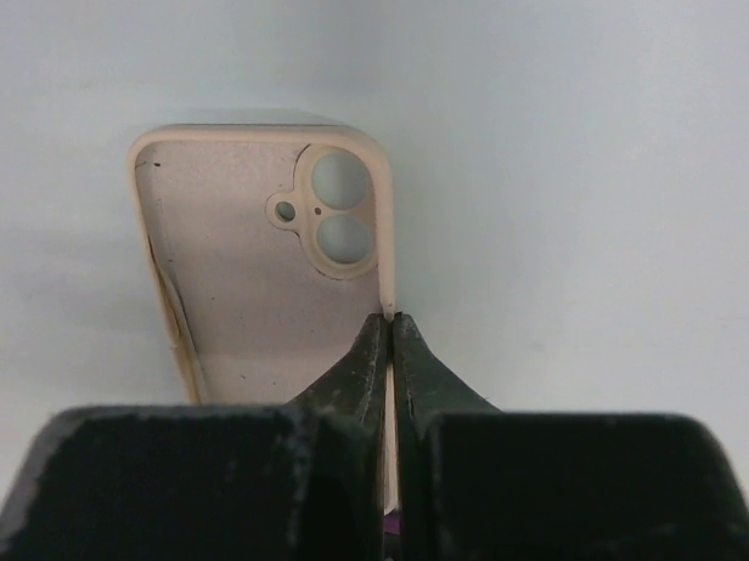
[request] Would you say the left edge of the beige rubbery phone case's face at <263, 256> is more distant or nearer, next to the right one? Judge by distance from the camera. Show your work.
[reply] Normal (right, down, forward): (-0.20, 0.46, -0.86)
Result: More distant
